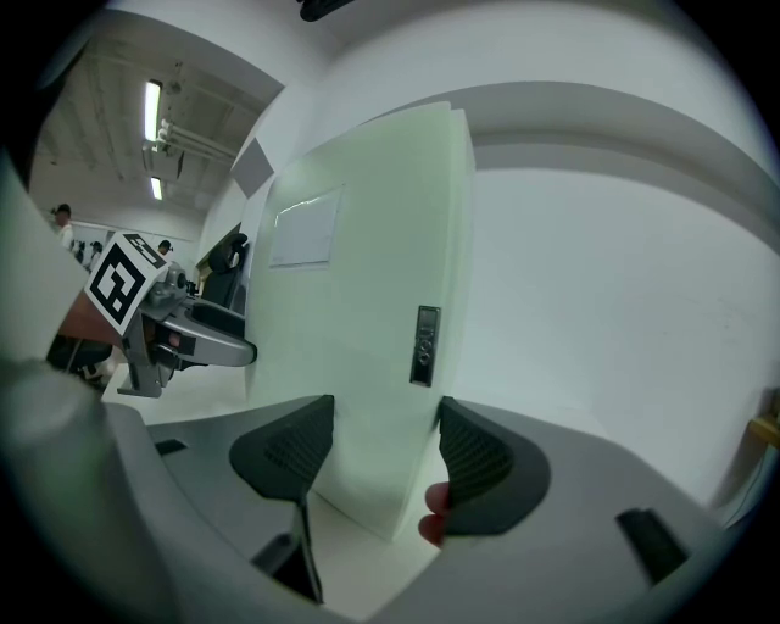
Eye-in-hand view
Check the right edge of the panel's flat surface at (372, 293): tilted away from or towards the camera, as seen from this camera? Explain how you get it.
Normal (right, down, forward): x=-0.50, y=-0.07, z=-0.86
Result: towards
